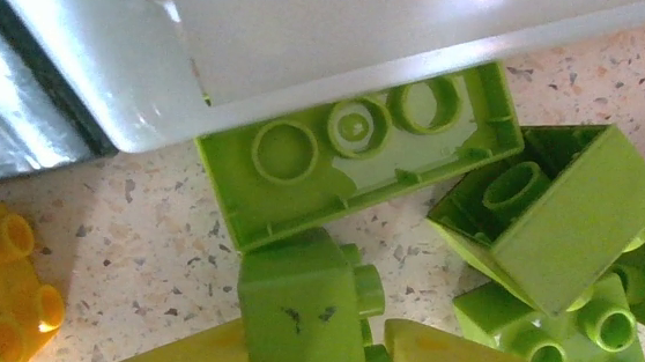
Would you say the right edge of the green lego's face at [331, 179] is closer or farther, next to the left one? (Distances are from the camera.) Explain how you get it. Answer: Normal (right, down, forward): [0.18, 0.10, -0.98]
Result: Farther
